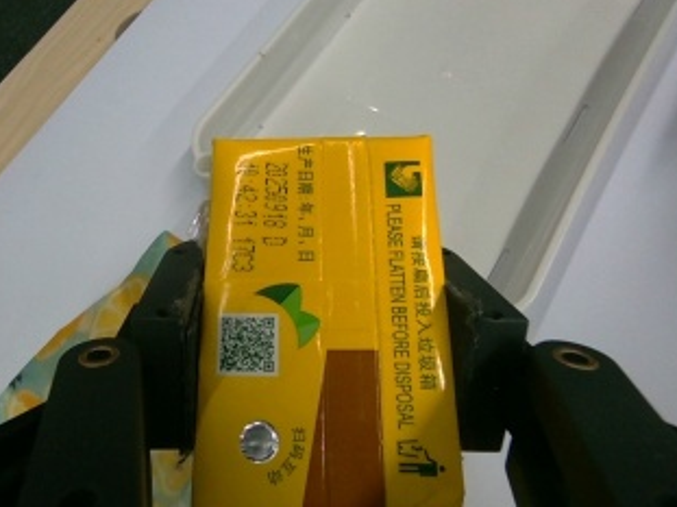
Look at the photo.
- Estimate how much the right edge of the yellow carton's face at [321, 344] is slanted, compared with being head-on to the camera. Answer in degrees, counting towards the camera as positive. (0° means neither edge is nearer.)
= -5
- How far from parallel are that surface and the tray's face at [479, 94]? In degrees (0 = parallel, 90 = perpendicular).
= 7°
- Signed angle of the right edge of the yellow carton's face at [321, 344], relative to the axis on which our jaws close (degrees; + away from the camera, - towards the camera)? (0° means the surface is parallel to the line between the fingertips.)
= -1
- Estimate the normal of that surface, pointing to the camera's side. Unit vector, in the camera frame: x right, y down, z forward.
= x=0.12, y=-0.32, z=-0.94
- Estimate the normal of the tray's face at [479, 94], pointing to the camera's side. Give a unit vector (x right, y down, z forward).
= x=0.00, y=-0.36, z=-0.93
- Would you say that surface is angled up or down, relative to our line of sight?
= up
